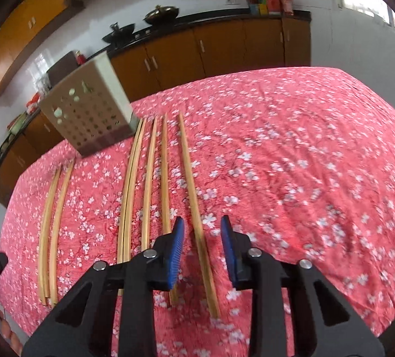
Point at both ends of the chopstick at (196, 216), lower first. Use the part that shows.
(215, 318) and (179, 112)
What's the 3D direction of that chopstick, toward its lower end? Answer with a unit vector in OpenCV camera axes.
[0.15, 0.79, -0.60]
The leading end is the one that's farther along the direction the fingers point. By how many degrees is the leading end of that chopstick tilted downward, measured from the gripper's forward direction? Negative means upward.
-38
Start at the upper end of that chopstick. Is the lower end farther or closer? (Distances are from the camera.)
Closer.
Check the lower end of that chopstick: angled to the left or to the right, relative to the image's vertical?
To the right.
